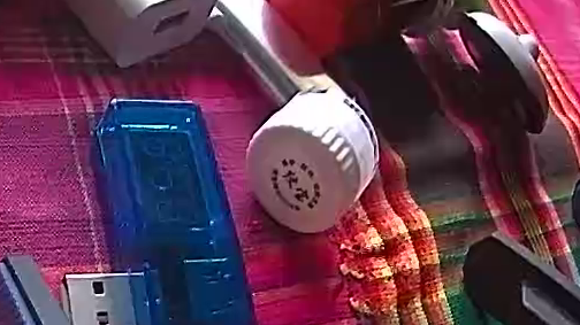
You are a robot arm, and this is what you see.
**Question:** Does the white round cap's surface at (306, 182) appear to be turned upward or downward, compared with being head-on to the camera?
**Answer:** Down

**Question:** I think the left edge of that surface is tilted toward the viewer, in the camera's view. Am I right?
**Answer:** No

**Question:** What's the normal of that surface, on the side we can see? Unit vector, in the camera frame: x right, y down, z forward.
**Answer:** x=-0.42, y=0.47, z=-0.78

